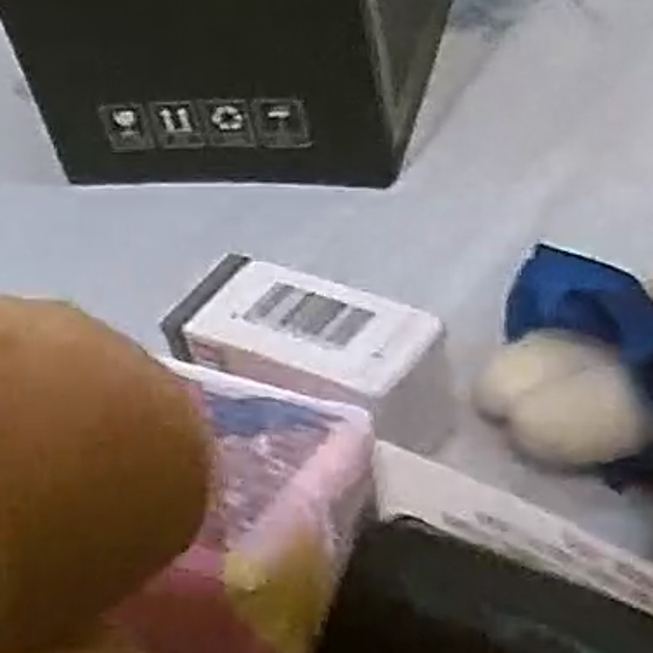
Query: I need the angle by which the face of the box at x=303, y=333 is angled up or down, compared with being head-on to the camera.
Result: Up by 50°
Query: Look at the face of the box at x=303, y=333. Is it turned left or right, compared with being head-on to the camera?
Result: Left
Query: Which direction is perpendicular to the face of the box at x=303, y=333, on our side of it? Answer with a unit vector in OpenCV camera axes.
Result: [-0.11, -0.76, -0.64]
